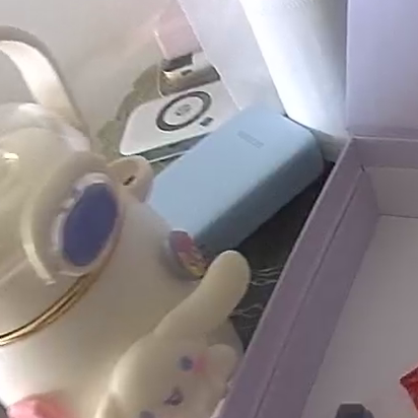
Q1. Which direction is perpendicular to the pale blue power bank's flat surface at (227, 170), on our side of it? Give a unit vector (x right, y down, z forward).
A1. [-0.38, -0.66, -0.64]

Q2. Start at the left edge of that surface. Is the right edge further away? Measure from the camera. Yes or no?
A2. no

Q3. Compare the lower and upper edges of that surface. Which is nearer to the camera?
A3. lower

